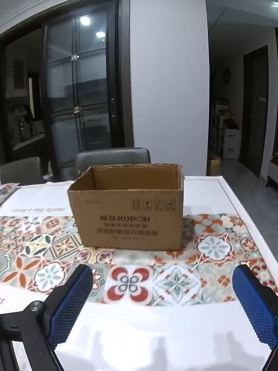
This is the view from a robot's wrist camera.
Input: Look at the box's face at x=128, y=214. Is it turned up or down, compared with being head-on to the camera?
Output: Down
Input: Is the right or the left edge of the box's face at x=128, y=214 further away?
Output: Left
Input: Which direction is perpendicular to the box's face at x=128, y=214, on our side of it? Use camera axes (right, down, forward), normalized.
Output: [-0.16, 0.44, -0.88]
